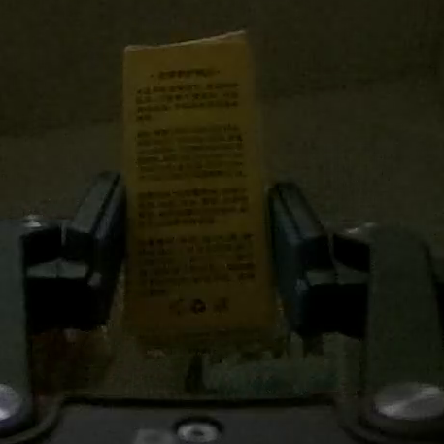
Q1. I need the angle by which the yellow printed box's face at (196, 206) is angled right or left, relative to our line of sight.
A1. left by 7 deg

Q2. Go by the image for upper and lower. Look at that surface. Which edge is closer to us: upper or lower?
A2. lower

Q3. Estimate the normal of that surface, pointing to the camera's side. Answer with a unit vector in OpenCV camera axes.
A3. (-0.08, -0.15, -0.99)

